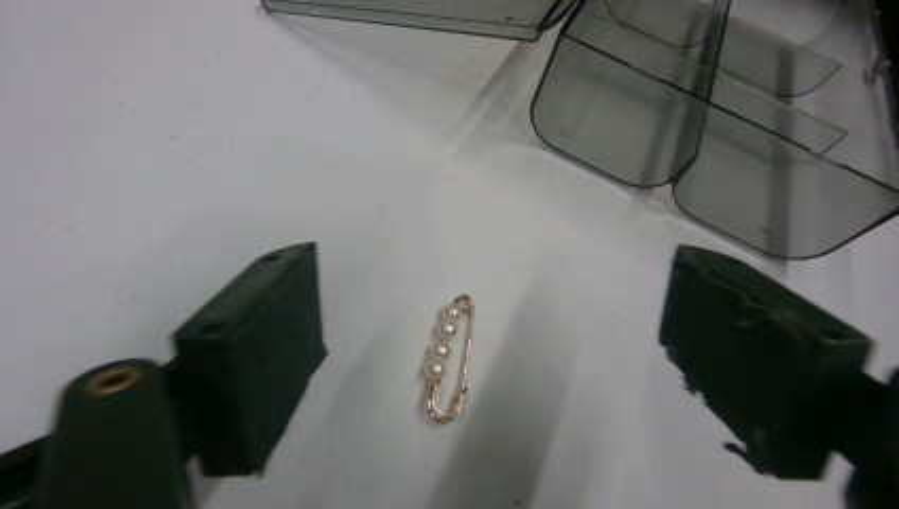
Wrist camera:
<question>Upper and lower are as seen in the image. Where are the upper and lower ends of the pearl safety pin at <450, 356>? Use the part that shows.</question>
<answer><461, 294> and <438, 421></answer>
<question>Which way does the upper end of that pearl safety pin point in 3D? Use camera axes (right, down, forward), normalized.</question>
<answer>(0.17, -0.82, 0.55)</answer>
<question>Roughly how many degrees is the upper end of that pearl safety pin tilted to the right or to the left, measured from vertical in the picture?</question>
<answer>right by 10 degrees</answer>
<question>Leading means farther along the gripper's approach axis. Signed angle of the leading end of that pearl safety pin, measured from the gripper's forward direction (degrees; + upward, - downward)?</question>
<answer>39</answer>
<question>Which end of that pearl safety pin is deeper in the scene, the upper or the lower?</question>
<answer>upper</answer>
